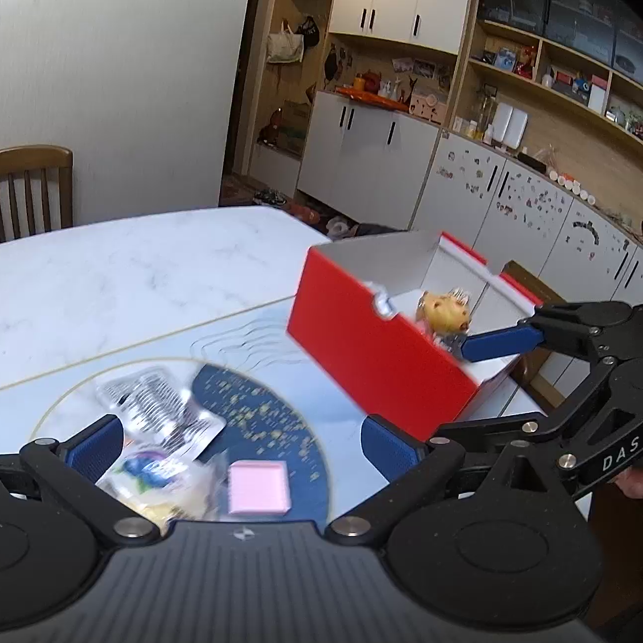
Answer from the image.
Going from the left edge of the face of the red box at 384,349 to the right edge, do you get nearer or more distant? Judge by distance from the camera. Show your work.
Normal (right, down, forward): (-0.72, 0.23, -0.65)
Result: nearer
